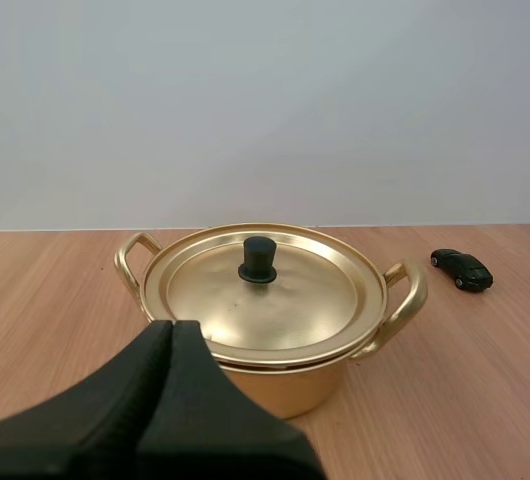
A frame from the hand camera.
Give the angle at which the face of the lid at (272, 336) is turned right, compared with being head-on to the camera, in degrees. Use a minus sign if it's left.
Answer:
4
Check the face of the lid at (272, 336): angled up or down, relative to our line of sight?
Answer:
up
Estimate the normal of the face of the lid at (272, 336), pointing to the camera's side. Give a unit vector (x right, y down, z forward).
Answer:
(0.02, -0.88, -0.47)
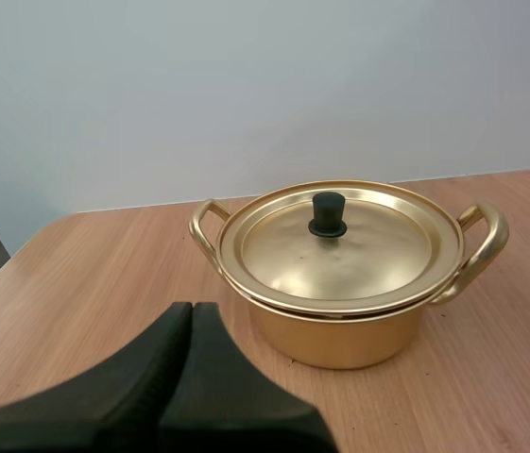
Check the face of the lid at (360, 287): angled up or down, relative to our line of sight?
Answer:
up
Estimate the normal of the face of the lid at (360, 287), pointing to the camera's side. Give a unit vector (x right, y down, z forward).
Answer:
(-0.13, -0.85, -0.50)
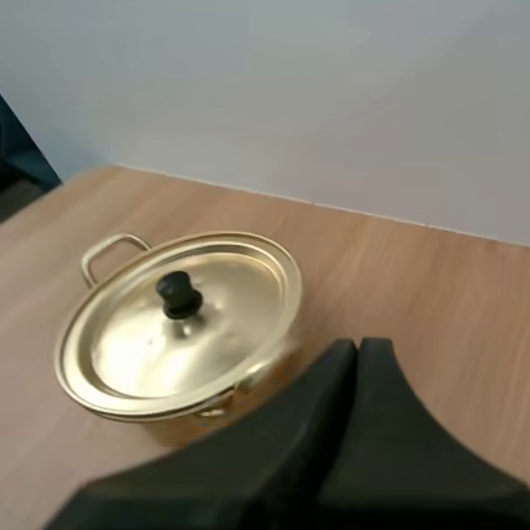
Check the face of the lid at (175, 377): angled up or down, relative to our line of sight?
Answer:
up
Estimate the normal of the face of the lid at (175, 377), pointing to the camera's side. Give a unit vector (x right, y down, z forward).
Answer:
(-0.28, -0.73, -0.62)
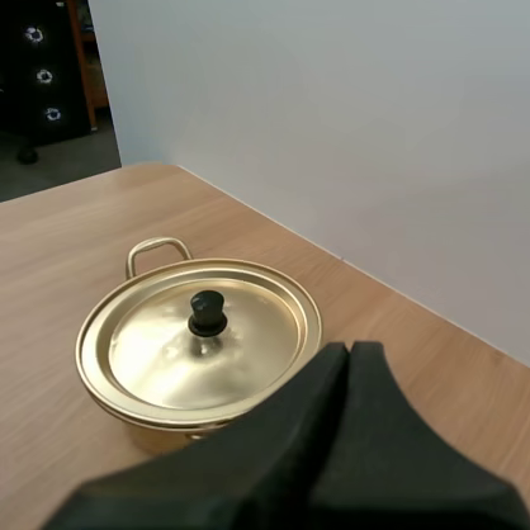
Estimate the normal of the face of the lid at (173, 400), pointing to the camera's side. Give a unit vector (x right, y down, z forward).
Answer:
(0.02, -0.80, -0.60)
